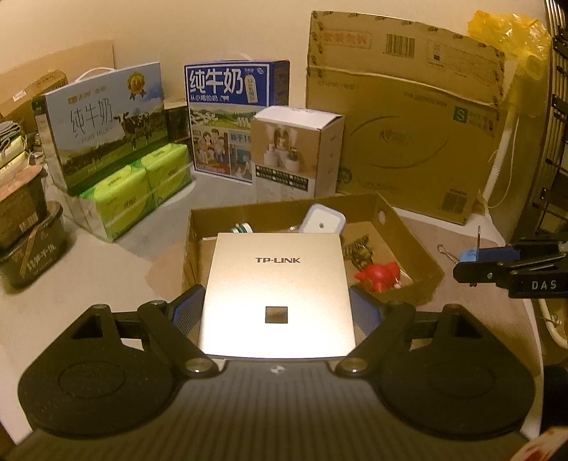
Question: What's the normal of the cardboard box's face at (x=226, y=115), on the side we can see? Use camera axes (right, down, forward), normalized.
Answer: [-0.39, 0.56, -0.73]

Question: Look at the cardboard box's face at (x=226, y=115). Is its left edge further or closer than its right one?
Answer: Further.

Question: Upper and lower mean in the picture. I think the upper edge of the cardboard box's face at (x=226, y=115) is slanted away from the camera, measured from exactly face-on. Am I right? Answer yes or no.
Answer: No.

